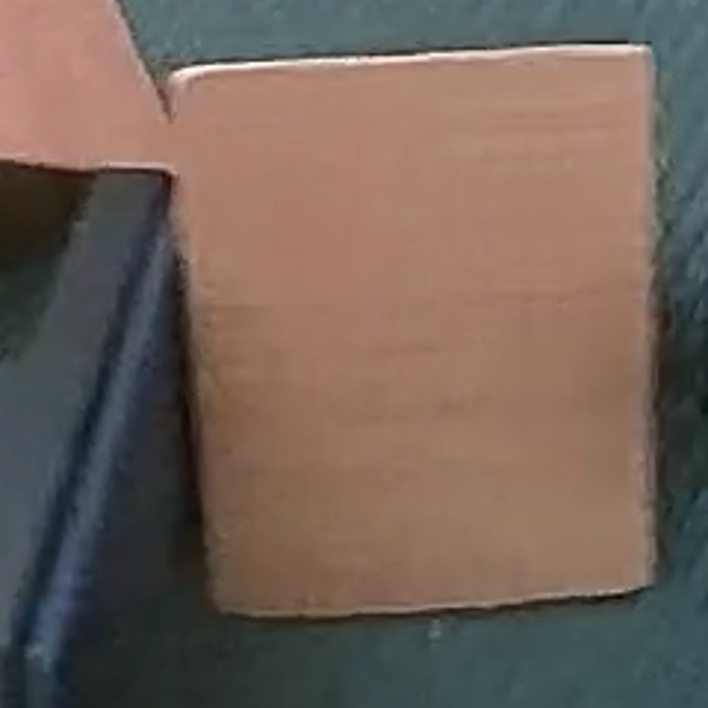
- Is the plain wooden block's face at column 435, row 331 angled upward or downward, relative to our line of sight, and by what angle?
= Downward by 15 degrees
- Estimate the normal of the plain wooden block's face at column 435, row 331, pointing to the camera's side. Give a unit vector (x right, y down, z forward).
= [-0.03, 0.27, -0.96]
